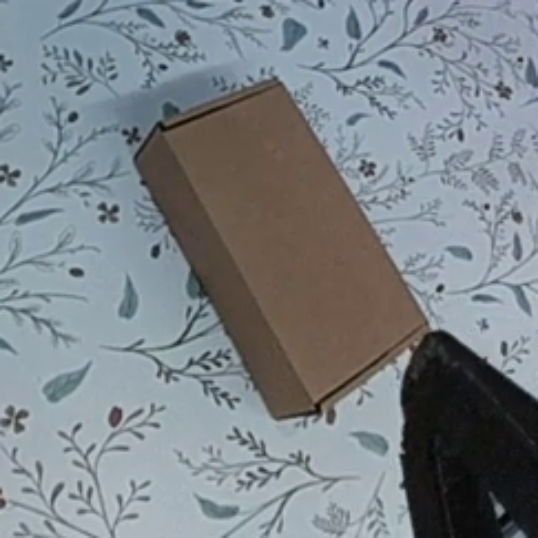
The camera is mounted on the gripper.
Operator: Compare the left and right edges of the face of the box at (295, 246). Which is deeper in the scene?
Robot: right
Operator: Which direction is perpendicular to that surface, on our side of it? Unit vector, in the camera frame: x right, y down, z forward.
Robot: [0.44, -0.27, -0.86]
